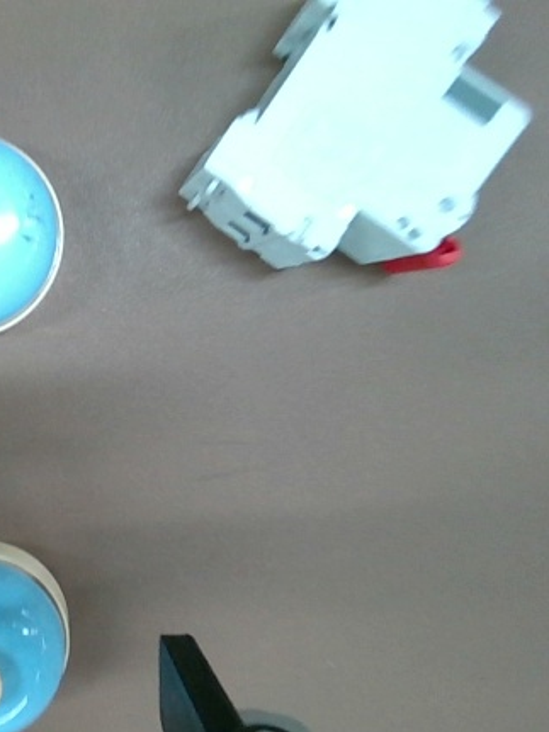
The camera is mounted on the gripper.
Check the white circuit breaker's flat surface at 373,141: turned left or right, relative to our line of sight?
Right.
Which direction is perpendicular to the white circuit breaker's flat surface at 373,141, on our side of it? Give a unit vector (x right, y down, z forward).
x=0.33, y=0.06, z=-0.94
